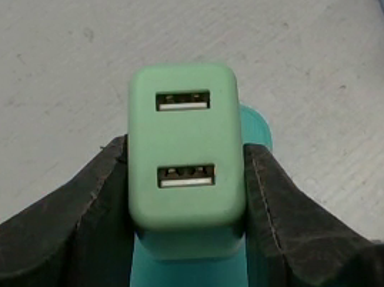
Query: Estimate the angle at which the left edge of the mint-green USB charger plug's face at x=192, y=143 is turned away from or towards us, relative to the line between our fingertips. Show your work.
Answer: Normal (right, down, forward): [-0.03, -0.37, -0.93]
Line between the fingertips: [1.00, 0.00, -0.05]
Result: 1° towards
